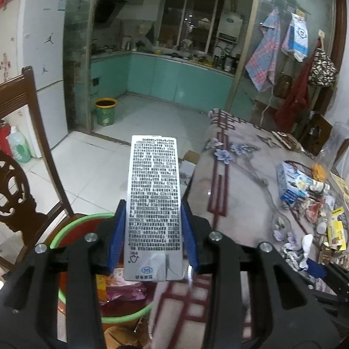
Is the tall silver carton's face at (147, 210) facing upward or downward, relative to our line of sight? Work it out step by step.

Normal (right, down, forward): (0.13, -0.42, -0.90)
Result: up

